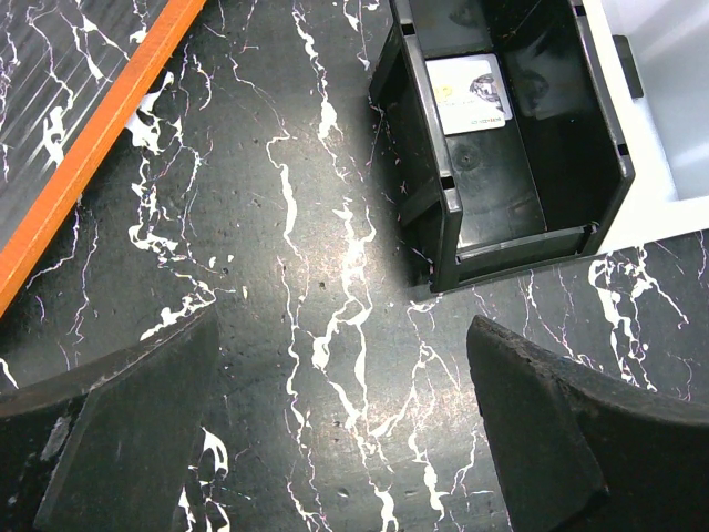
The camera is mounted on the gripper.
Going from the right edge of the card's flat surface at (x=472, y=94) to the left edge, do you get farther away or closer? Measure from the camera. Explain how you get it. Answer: Normal (right, down, forward): x=0.17, y=-0.12, z=-0.98
Result: Closer
